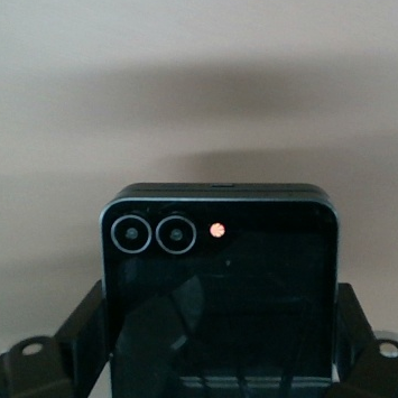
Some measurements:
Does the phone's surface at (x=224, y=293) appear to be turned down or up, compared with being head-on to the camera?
down
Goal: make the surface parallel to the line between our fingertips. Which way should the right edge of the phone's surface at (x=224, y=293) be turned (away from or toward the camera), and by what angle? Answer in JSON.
{"turn": "toward", "degrees": 1}
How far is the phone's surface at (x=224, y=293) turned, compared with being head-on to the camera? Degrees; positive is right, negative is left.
-3
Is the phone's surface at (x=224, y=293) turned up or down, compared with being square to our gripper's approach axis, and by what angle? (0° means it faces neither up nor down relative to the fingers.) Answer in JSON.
{"direction": "down", "degrees": 2}
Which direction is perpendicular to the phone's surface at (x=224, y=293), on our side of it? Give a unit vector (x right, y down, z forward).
[-0.10, 0.26, -0.96]
